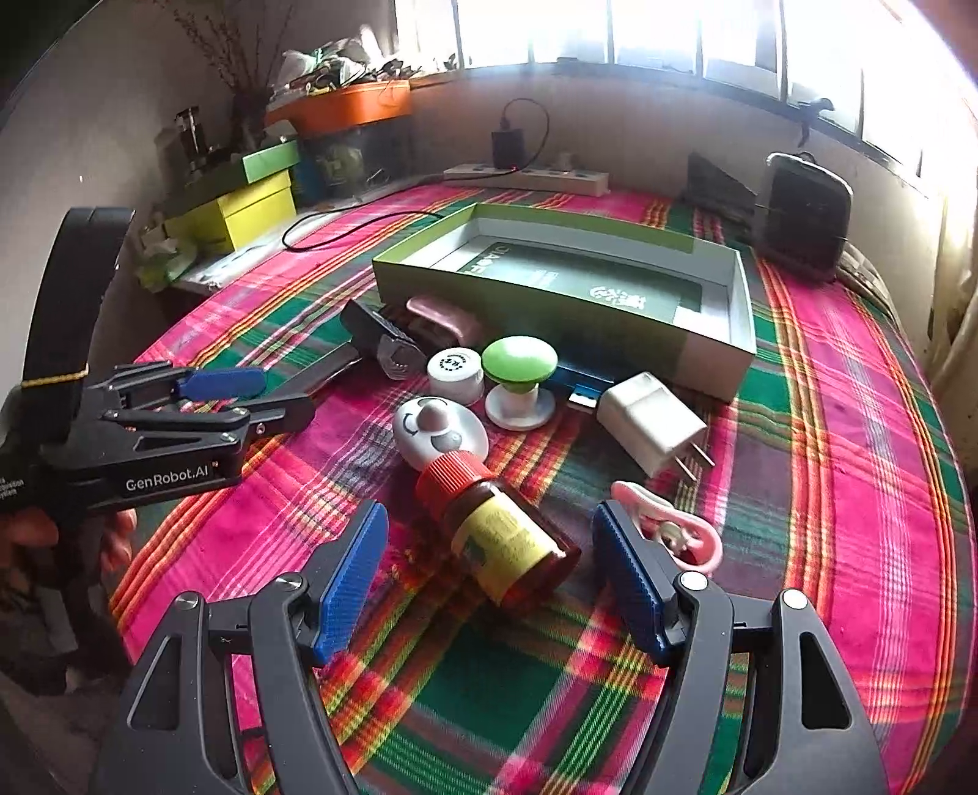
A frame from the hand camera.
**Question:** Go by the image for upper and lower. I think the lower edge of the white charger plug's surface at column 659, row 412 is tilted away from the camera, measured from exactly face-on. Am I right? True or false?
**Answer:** False

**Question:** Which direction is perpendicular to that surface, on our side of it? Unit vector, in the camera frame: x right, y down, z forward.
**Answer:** x=-0.06, y=-0.69, z=-0.72

